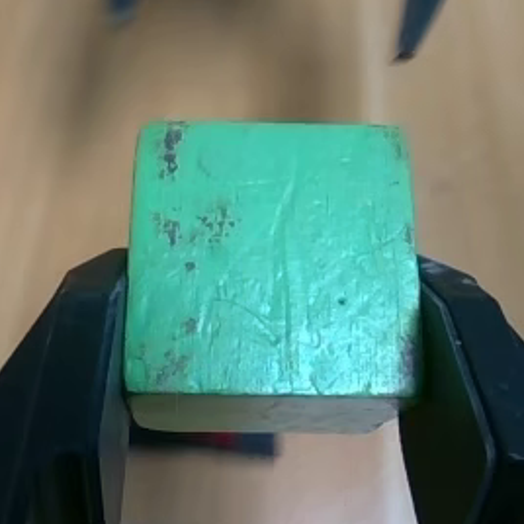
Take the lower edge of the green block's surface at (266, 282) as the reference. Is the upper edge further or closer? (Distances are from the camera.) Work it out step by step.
Normal (right, down, forward): (0.06, -0.36, -0.93)
Result: Further
